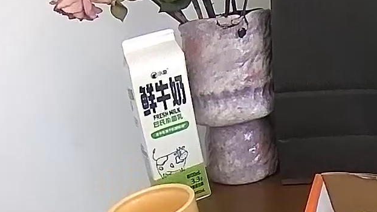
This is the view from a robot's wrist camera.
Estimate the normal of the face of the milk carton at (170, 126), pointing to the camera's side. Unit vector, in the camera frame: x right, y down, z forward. (0.25, 0.12, -0.96)
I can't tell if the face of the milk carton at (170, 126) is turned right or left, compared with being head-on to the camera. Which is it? right
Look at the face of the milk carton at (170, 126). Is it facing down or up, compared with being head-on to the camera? down
